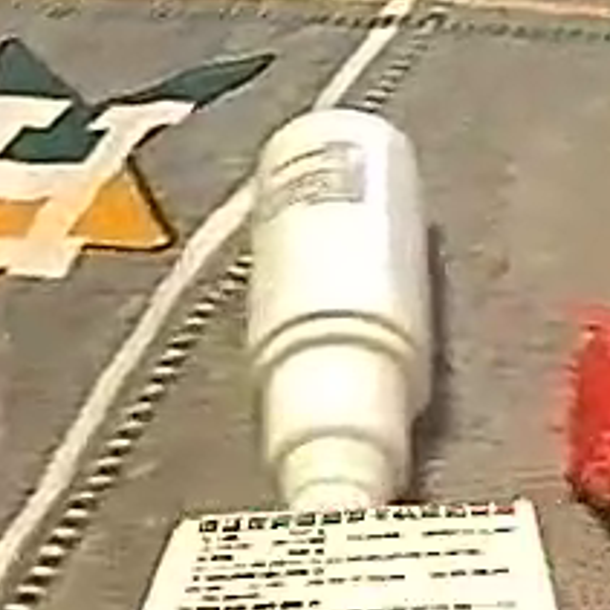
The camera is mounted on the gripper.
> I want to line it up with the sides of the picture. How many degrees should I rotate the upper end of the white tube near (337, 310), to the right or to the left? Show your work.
Ends: upper (331, 111); lower (343, 509)
Result: Turn it right by 2 deg
